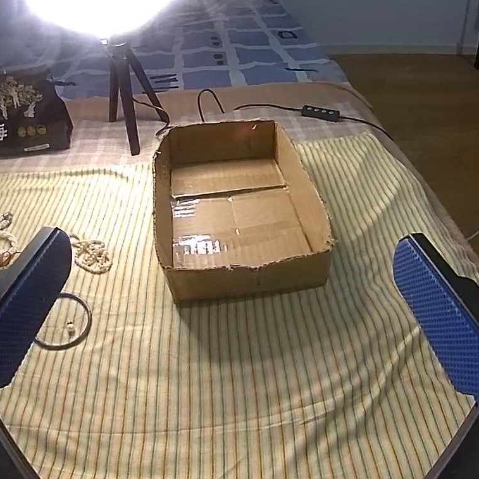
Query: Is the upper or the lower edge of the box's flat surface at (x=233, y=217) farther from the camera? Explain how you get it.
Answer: Normal (right, down, forward): x=-0.01, y=-0.68, z=-0.73
Result: The upper edge.
